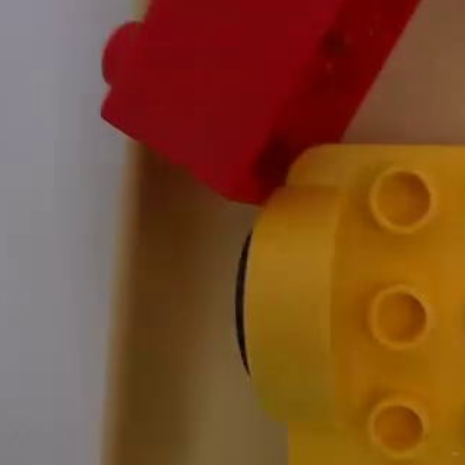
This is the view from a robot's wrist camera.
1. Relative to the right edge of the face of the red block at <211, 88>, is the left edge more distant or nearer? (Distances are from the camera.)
More distant.
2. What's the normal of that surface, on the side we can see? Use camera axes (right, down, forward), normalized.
[-0.41, 0.00, -0.91]
